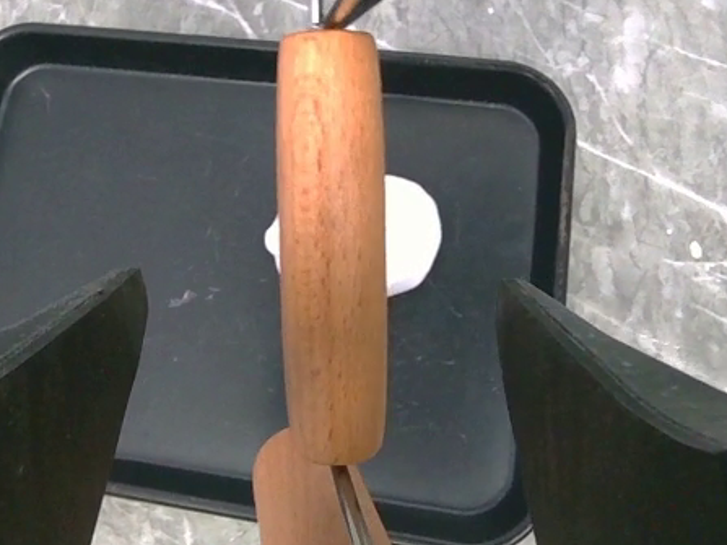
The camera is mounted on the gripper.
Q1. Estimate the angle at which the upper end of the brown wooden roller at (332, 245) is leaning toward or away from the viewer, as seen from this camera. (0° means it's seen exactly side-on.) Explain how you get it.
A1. Ends: upper (327, 31); lower (337, 464)
Axis, lower to upper (right, down, forward): x=-0.02, y=-0.98, z=-0.19
Result: 10° toward the viewer

